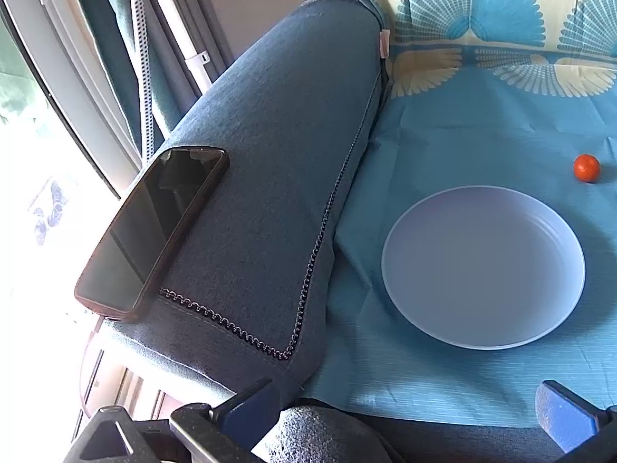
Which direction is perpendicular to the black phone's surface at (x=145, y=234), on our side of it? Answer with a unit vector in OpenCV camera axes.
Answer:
x=-0.14, y=-0.63, z=-0.77
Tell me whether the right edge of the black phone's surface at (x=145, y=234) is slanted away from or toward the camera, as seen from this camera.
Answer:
Toward the camera
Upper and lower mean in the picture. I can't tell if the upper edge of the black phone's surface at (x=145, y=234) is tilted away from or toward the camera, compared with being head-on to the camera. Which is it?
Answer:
Away from the camera
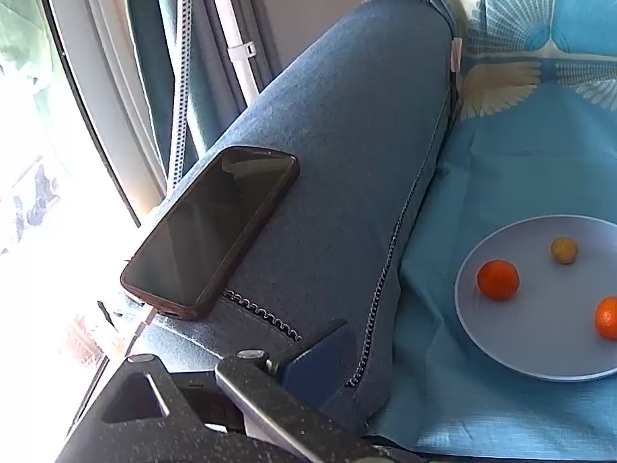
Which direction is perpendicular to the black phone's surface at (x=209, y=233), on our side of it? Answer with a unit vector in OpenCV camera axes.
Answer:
x=-0.13, y=-0.72, z=-0.68
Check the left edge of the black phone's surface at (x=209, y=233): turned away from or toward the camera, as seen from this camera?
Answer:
Away from the camera
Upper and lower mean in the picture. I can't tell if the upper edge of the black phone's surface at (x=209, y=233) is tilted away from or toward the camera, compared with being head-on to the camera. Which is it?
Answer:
Away from the camera
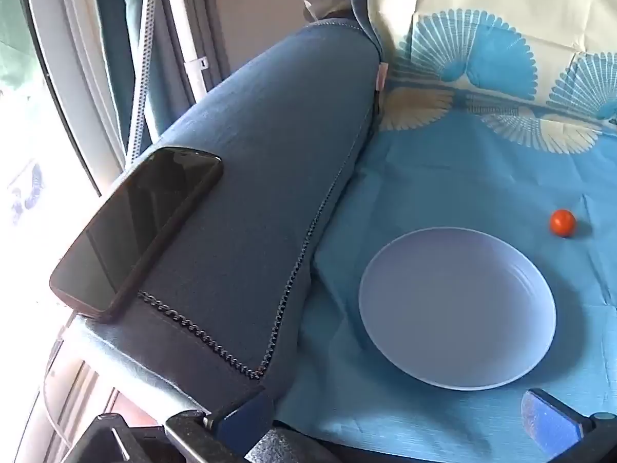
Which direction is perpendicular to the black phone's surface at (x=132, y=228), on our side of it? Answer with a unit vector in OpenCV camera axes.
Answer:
x=0.03, y=-0.68, z=-0.74
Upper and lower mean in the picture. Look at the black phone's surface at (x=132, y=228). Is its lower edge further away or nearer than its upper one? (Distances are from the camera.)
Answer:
Nearer
